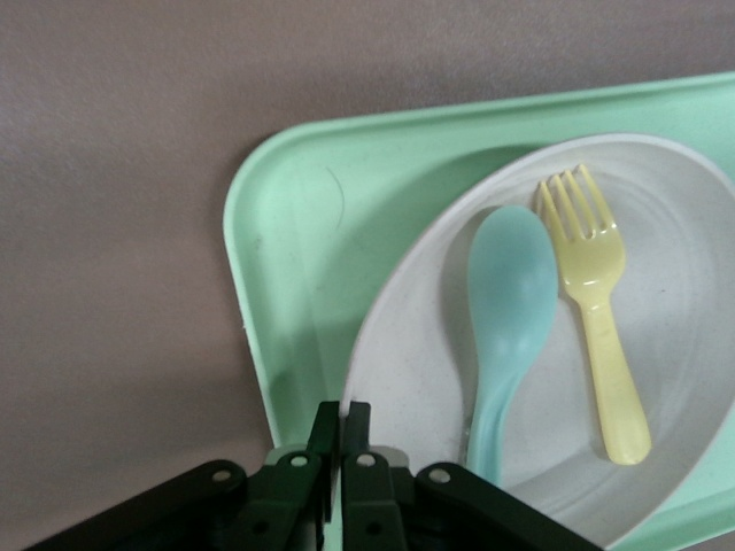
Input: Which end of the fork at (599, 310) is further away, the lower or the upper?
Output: The lower end.
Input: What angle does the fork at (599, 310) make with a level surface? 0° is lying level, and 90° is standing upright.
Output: 1°.
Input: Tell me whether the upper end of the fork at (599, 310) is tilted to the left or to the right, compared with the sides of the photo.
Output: To the left.
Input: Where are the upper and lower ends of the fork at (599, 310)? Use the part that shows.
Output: (571, 168) and (628, 464)
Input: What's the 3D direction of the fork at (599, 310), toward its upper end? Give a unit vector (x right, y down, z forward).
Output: (-0.37, -0.85, -0.38)
